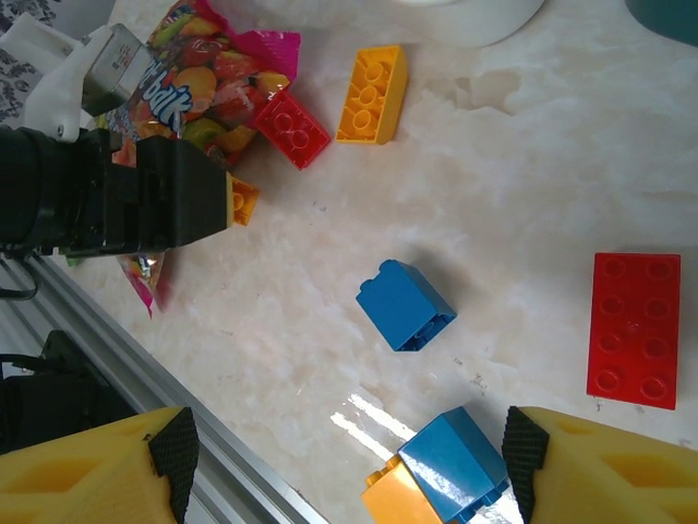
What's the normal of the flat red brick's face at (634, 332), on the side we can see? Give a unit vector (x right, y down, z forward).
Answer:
[-0.52, -0.18, -0.83]
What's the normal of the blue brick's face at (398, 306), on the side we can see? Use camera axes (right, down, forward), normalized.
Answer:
[-0.51, -0.17, -0.84]
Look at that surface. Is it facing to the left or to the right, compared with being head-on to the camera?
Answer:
Left
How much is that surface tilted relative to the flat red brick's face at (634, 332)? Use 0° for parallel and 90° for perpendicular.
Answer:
1 degree
